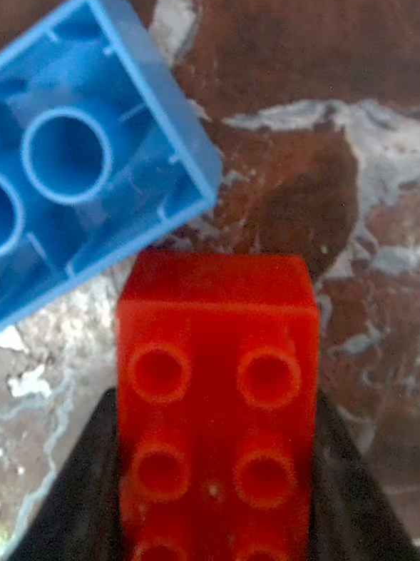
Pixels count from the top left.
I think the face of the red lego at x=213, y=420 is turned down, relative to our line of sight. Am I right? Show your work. Normal (right, down, forward): [-0.04, 0.34, -0.94]
Result: Yes.
